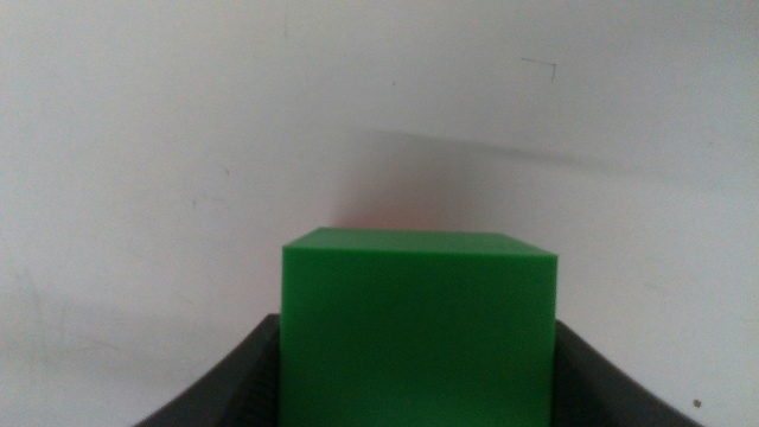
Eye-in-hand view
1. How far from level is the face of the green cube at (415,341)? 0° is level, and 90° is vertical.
10 degrees
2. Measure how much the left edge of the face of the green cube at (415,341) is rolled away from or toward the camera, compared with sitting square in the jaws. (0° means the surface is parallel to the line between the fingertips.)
toward the camera by 2 degrees
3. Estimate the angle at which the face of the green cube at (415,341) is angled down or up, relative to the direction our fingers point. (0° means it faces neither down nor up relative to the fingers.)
up by 26 degrees
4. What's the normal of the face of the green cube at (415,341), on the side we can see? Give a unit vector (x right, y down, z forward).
x=0.04, y=-0.09, z=-1.00
